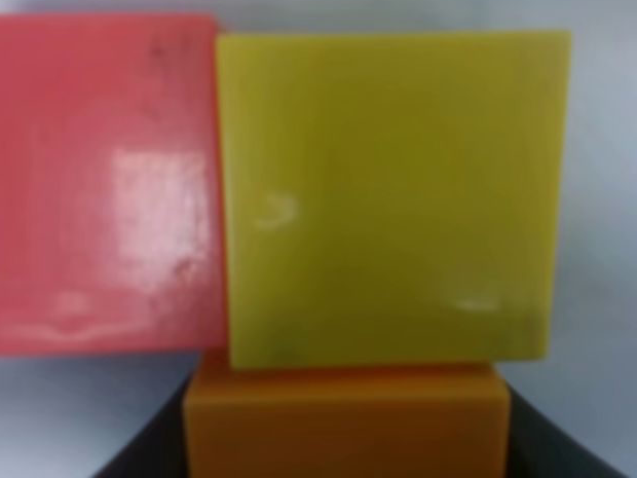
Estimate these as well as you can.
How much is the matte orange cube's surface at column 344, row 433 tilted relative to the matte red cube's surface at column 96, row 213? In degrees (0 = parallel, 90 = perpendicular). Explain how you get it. Normal (right, down, forward): [0.04, 0.24, -0.97]
Other normal: [-0.08, 0.15, -0.99]
Result: 9°
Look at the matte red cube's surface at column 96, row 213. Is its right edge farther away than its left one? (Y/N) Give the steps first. Normal (right, down, forward): [-0.08, 0.15, -0.99]
Result: N
